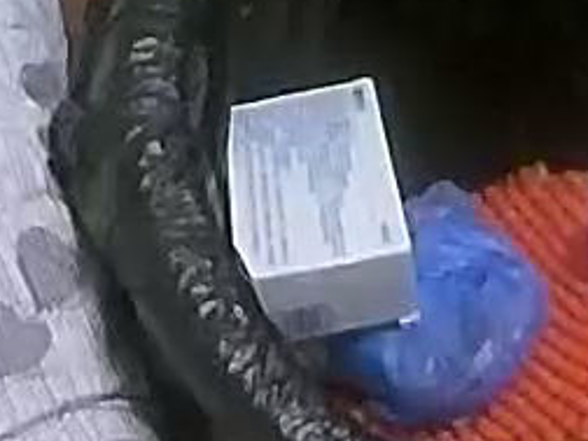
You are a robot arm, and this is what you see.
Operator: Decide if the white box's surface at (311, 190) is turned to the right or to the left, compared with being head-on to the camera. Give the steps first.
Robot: Normal (right, down, forward): (-0.19, -0.75, -0.63)
Result: left
